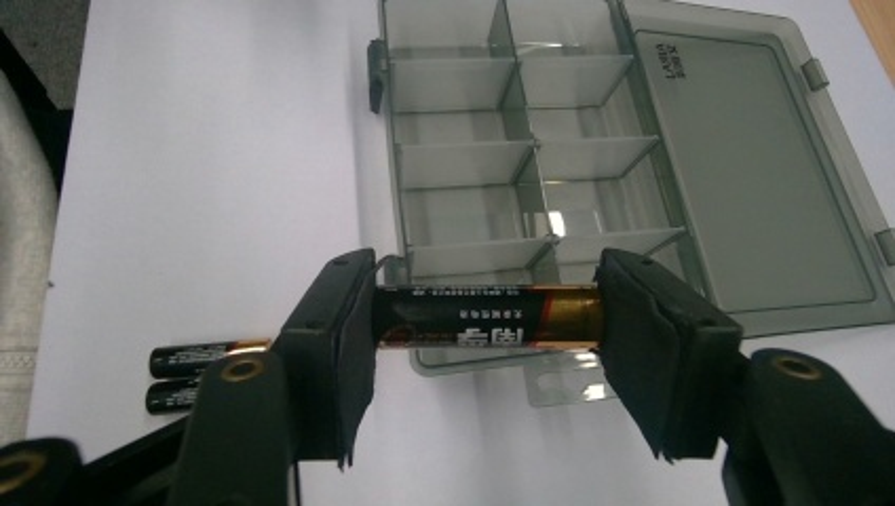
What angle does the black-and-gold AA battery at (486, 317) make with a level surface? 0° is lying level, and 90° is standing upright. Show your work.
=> Ends: left (374, 316); right (602, 318)
Axis, right to left (right, down, forward): [-1.00, -0.01, -0.01]
Up: [0.09, -0.31, -0.95]
Result: 5°
